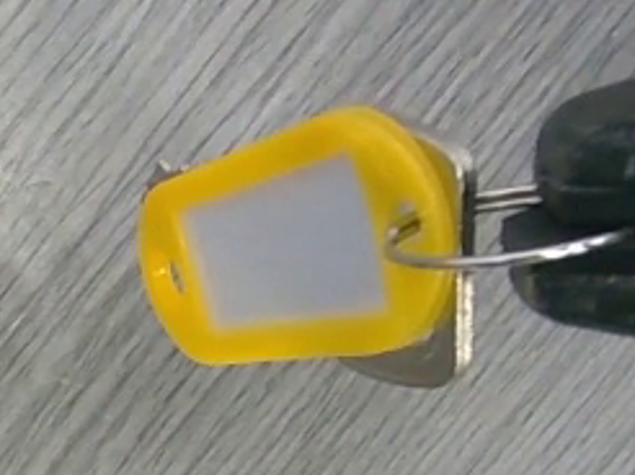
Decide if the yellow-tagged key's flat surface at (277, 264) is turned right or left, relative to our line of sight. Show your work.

Normal (right, down, forward): (-0.71, 0.27, -0.66)
Result: left

